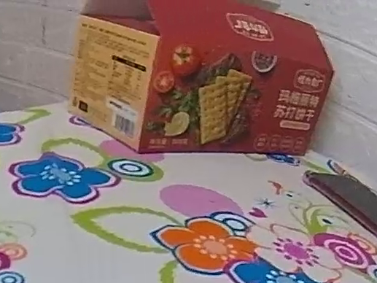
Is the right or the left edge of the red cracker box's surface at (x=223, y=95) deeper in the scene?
right

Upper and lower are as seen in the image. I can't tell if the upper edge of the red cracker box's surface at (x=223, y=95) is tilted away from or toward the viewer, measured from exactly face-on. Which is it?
toward

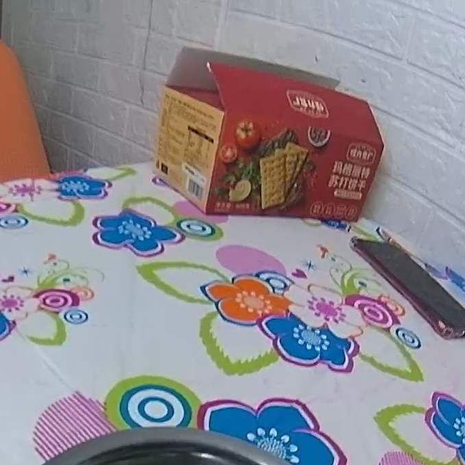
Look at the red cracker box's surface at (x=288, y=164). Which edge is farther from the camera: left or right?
right

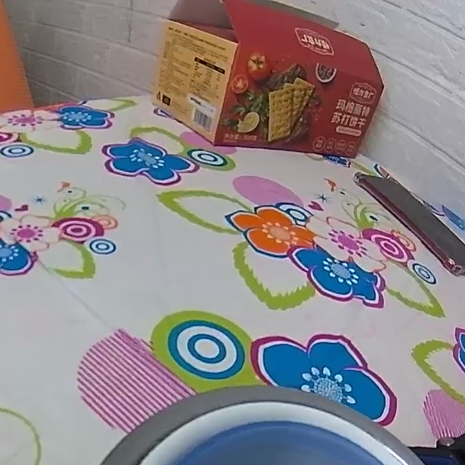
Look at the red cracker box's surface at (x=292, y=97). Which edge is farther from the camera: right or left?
right

